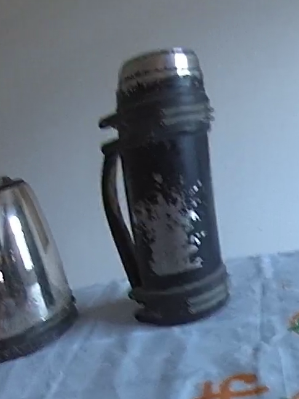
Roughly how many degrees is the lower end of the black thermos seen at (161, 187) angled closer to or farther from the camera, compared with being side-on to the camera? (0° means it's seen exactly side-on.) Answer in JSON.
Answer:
{"direction": "farther", "degrees": 5}
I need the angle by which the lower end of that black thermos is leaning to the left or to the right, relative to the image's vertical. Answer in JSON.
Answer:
{"direction": "right", "degrees": 6}
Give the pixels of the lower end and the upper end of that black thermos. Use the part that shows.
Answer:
(184, 324) and (154, 50)
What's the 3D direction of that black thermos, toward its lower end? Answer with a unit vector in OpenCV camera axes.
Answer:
[0.18, 0.98, 0.10]
